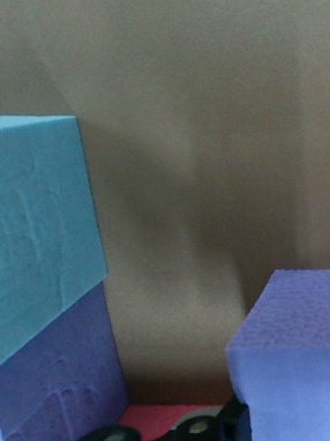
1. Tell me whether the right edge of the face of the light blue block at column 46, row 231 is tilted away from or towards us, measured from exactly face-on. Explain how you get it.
Normal (right, down, forward): [0.92, -0.03, -0.39]
Result: Away
